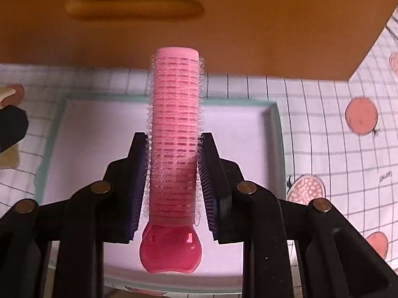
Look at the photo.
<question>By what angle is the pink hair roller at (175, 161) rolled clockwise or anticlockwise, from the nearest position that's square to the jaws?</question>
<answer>2° clockwise</answer>
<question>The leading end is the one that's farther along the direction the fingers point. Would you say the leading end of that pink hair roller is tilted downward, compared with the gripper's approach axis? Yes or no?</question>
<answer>no</answer>
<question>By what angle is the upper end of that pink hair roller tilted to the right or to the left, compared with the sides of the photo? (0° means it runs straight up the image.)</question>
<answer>2° to the right</answer>
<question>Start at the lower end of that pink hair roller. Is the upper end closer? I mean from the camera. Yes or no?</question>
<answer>yes</answer>
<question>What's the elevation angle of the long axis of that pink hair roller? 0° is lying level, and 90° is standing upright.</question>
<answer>23°</answer>
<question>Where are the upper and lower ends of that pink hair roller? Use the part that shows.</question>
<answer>(178, 47) and (170, 273)</answer>
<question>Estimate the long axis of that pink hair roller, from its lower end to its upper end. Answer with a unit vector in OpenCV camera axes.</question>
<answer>x=0.03, y=-1.00, z=-0.09</answer>
